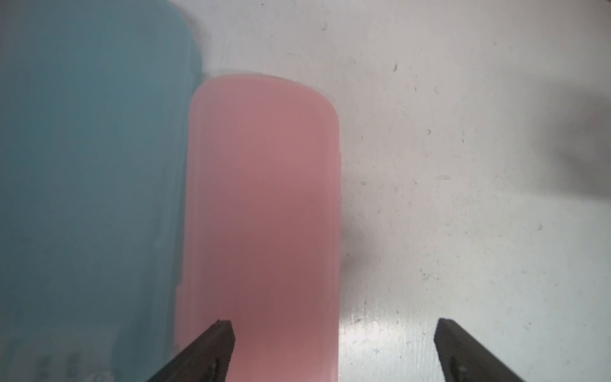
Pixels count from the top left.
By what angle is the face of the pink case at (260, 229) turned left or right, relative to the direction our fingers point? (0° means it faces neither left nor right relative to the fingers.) 17 degrees right
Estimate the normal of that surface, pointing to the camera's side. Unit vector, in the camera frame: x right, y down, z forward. (0.16, -0.12, -0.98)
